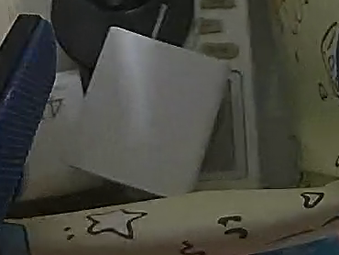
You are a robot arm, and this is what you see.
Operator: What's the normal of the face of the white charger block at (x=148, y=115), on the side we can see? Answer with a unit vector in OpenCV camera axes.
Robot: (0.02, -0.14, -0.99)
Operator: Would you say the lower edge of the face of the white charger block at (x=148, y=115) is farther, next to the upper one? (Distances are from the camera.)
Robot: no
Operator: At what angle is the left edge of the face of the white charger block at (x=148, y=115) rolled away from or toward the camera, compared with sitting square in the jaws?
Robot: toward by 3 deg
